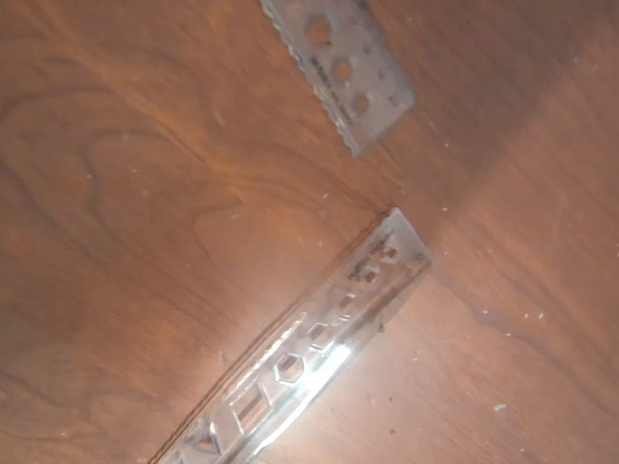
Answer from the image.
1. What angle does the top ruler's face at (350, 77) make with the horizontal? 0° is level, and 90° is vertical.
0°
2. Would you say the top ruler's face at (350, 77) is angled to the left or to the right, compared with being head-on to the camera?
Right
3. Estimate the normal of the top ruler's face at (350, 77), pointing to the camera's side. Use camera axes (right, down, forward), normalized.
(0.34, 0.05, -0.94)
